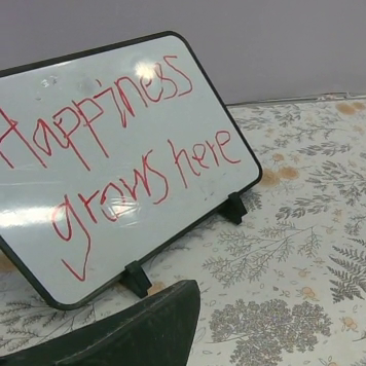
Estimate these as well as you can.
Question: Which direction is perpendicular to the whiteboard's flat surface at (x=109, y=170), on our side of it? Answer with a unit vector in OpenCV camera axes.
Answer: x=0.44, y=-0.28, z=-0.85

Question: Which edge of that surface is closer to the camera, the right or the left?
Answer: left

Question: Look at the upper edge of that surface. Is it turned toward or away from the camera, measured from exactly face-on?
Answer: away

